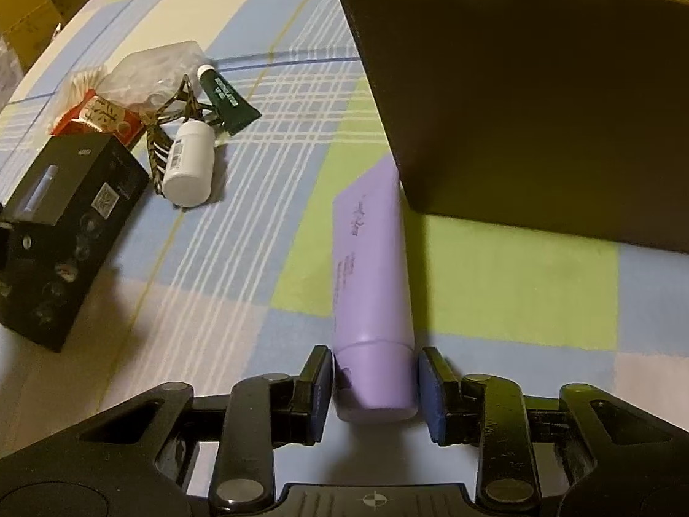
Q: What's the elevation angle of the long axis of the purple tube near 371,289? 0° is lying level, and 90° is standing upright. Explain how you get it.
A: Ends: lower 376,422; upper 366,156
Axis, upper to lower (right, down, forward): x=0.00, y=0.79, z=-0.62
Up: x=-0.27, y=-0.46, z=-0.84
Result: 9 degrees
